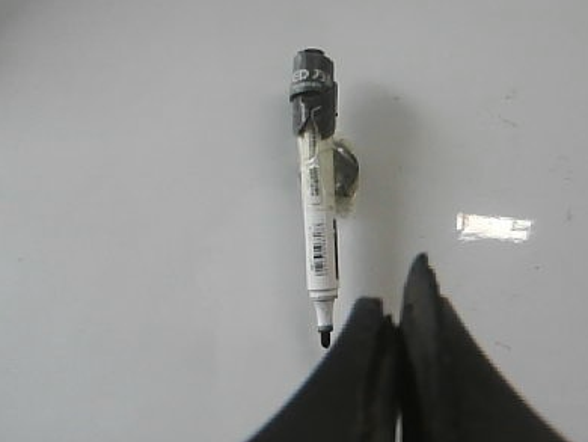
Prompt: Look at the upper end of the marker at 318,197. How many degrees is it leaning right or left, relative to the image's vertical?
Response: 3° left.

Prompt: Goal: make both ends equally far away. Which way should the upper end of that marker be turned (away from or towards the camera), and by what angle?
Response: Turn it 1° towards the camera.

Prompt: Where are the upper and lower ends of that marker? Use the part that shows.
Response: 310,48 and 326,347

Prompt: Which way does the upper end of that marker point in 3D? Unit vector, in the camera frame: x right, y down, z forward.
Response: [-0.05, -1.00, -0.01]

